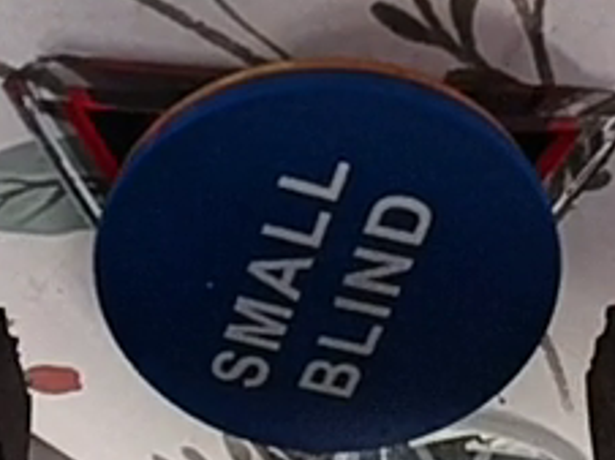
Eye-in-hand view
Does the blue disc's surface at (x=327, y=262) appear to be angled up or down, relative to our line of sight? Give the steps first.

Normal (right, down, forward): (-0.01, 0.54, -0.84)
Result: Down

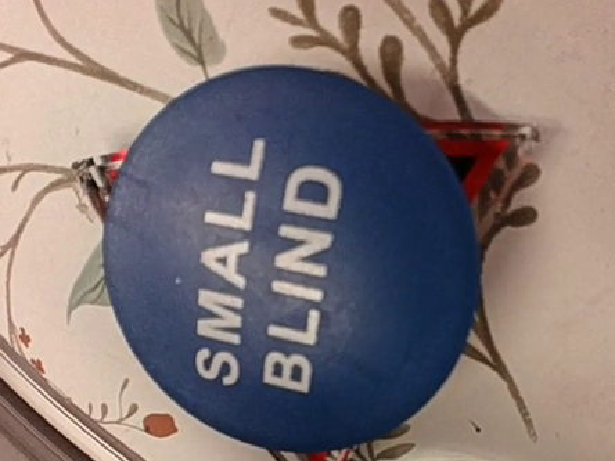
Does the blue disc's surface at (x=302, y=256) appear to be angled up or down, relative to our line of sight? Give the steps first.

Normal (right, down, forward): (-0.25, 0.16, -0.96)
Result: Down

